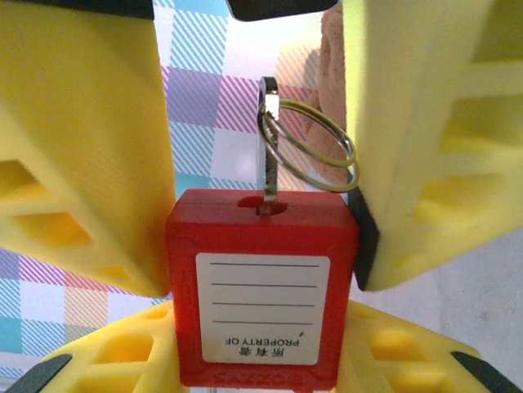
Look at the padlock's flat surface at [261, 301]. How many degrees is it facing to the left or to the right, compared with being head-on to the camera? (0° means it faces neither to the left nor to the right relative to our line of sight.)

right by 1 degree

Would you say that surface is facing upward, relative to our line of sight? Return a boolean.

false

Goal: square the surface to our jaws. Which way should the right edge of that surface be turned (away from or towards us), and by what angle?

0 degrees

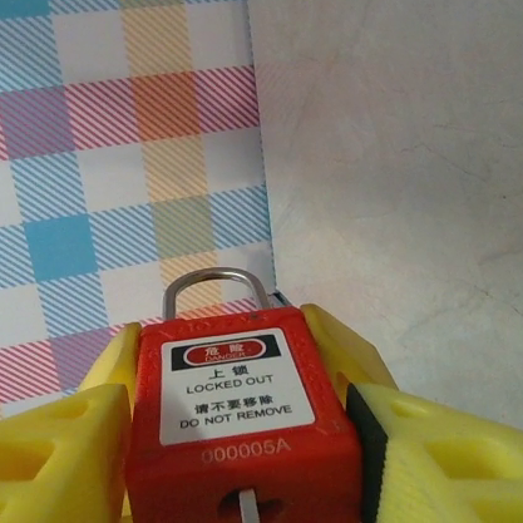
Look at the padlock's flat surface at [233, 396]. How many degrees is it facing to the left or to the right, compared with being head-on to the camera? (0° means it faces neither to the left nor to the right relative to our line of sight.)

left by 5 degrees

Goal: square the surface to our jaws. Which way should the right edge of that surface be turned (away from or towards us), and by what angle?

turn it away from us by 3 degrees

